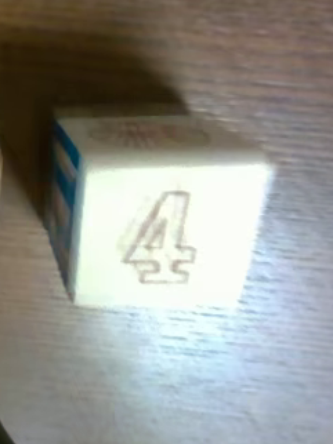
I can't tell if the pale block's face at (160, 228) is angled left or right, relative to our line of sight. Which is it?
Right.
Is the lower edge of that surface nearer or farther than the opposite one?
Farther.
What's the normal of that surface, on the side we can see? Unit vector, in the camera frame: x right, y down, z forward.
(0.36, 0.43, -0.83)
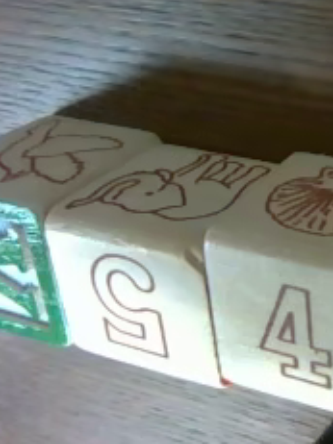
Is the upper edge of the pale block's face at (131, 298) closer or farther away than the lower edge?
Closer.
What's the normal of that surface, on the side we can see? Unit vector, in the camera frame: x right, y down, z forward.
(-0.57, 0.50, -0.65)
